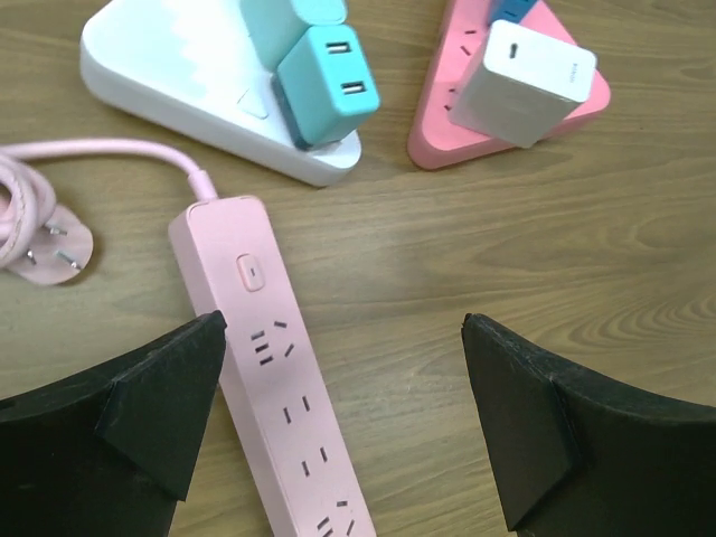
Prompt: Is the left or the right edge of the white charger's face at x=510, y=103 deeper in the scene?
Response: the left edge

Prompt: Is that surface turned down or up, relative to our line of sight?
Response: down

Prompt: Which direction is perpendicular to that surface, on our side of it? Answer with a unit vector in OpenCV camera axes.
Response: (-0.25, 0.95, -0.16)

